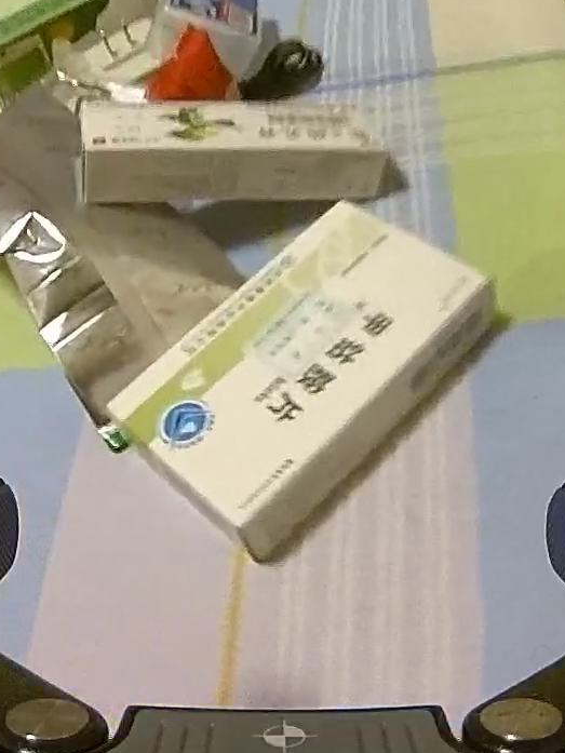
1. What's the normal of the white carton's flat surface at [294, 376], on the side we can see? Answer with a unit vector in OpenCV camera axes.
x=-0.22, y=-0.57, z=-0.79
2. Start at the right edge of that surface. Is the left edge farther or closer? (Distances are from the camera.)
Farther.
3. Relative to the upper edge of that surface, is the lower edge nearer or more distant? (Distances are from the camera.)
Nearer.
